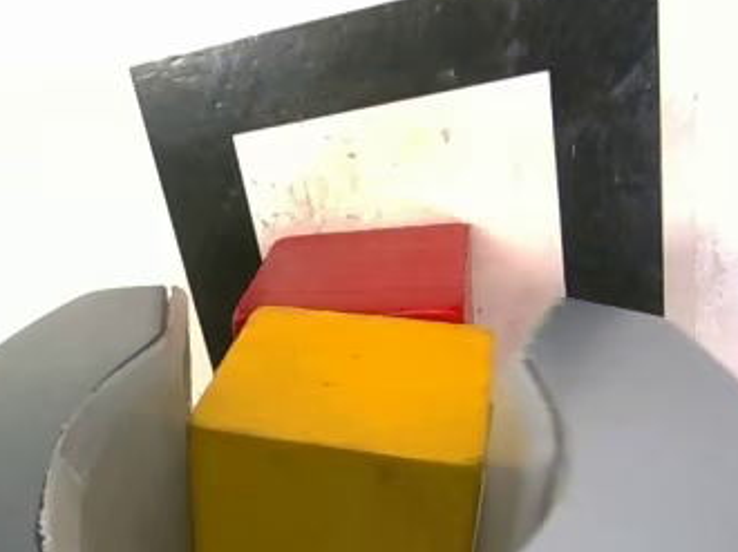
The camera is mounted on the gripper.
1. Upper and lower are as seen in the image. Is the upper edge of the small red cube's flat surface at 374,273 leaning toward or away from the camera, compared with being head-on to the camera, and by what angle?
away by 68 deg
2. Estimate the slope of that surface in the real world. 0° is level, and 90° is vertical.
89 deg
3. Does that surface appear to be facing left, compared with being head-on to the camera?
yep
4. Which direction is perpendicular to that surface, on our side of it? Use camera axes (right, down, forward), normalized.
[-0.10, -0.92, -0.37]
